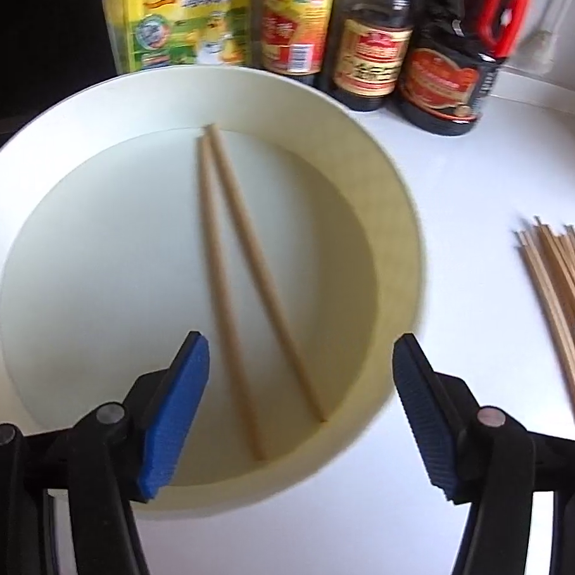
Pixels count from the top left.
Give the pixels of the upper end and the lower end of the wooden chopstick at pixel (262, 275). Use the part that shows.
(210, 124) and (320, 423)
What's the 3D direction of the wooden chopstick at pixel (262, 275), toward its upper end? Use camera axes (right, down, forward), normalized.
[-0.34, -0.86, 0.37]
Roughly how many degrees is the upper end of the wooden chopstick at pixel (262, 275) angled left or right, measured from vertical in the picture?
20 degrees left.
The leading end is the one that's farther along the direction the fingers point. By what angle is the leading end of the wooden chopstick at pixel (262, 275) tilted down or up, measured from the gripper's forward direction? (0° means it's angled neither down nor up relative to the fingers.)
45 degrees up.
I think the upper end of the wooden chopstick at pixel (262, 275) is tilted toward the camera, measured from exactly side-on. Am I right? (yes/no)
No.
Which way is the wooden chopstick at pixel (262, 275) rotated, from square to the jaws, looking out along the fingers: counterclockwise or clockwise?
Counterclockwise.
